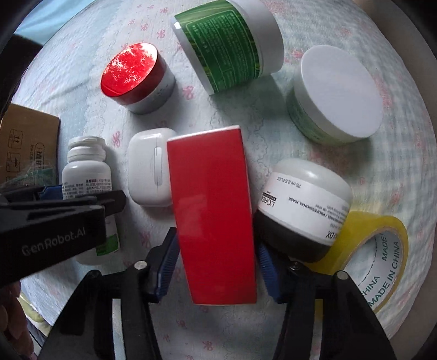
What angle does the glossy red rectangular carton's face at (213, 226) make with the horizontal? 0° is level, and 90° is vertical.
3°
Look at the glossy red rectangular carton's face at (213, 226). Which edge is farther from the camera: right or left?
the left edge
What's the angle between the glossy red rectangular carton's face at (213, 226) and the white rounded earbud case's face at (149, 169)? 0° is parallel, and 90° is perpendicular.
3°
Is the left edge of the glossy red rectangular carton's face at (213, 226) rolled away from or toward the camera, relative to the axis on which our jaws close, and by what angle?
9° away from the camera
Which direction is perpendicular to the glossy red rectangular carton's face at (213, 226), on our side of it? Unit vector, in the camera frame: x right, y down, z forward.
x=-0.14, y=0.03, z=-0.99
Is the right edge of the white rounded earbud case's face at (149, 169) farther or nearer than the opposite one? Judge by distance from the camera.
nearer
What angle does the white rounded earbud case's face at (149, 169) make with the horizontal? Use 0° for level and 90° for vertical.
1°
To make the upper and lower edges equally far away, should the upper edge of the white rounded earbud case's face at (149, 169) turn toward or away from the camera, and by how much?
turn it 5° toward the camera
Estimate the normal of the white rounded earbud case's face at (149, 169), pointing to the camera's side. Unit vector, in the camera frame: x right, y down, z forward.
x=-0.12, y=-0.01, z=-0.99
